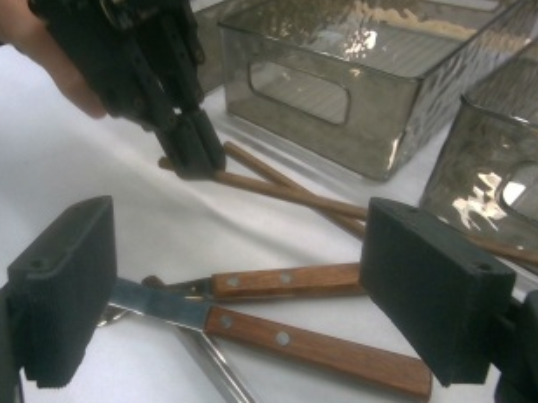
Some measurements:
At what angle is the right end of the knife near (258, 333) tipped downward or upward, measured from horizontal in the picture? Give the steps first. Ends: right (431, 382); left (113, 291)
Result: 16 degrees down.
